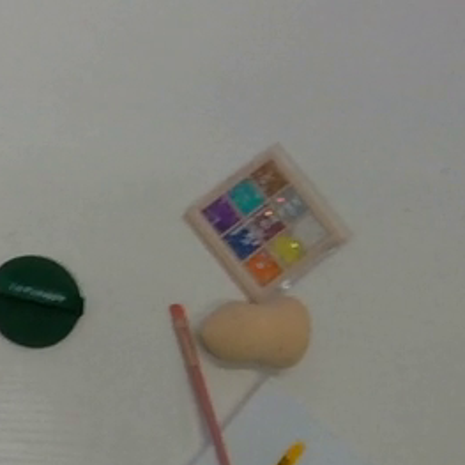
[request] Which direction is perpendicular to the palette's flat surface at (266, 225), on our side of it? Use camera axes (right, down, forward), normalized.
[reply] (0.43, -0.38, -0.82)
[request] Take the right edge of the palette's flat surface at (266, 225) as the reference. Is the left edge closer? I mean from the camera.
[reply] Yep.
